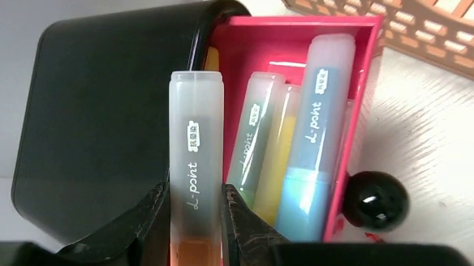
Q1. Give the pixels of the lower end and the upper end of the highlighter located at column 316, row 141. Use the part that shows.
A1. column 295, row 241 and column 338, row 33

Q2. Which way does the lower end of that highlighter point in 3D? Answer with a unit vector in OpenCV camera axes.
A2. [-0.21, 0.97, -0.14]

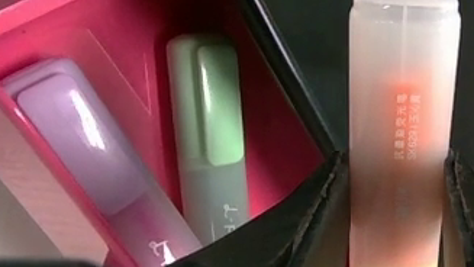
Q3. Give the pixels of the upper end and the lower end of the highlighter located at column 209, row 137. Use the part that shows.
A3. column 197, row 34 and column 222, row 240

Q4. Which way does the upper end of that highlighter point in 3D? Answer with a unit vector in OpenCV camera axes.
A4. [-0.12, -0.99, -0.11]

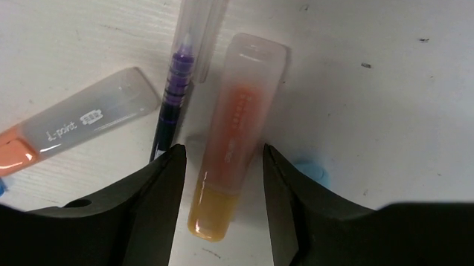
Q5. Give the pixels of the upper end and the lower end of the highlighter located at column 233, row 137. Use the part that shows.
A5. column 262, row 38 and column 203, row 239

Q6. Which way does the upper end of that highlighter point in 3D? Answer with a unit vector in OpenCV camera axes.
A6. [0.25, -0.84, -0.48]

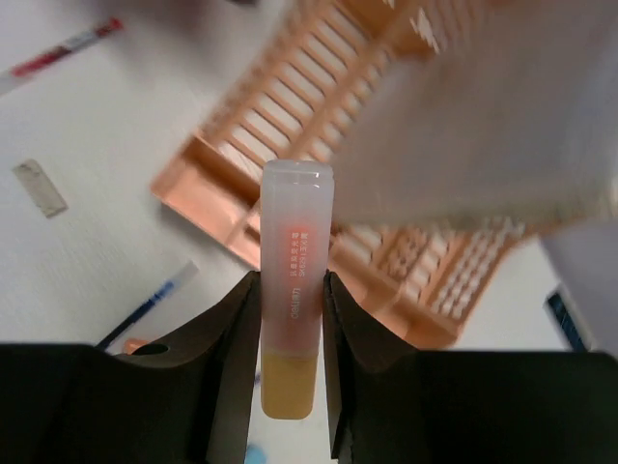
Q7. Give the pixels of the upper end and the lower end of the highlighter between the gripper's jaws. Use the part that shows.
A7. column 296, row 161 and column 288, row 418

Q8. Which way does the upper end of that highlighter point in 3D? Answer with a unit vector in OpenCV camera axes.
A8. [0.04, -0.95, -0.32]

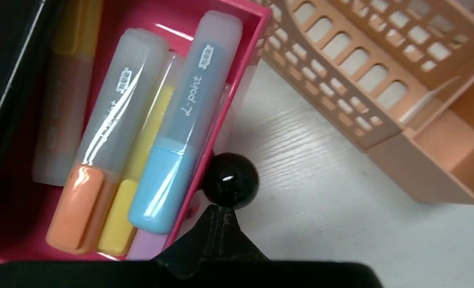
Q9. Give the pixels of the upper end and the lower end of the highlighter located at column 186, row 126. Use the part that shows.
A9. column 228, row 13 and column 148, row 231

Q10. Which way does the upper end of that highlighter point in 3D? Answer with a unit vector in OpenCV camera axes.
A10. [0.34, -0.93, 0.12]

